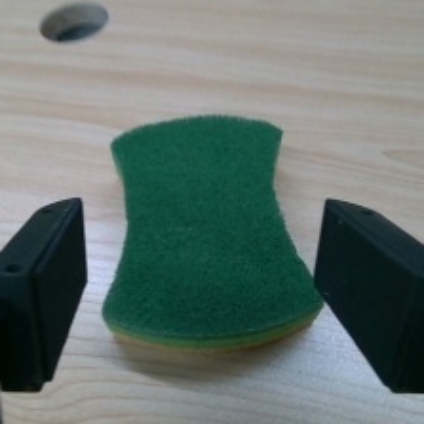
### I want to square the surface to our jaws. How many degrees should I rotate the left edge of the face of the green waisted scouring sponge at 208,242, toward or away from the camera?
turn it toward the camera by 5 deg

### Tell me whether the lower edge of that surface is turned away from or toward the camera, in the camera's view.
toward

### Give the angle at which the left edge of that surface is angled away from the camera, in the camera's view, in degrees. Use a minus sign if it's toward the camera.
0

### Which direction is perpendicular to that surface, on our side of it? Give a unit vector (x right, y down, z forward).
x=0.00, y=-0.52, z=-0.85

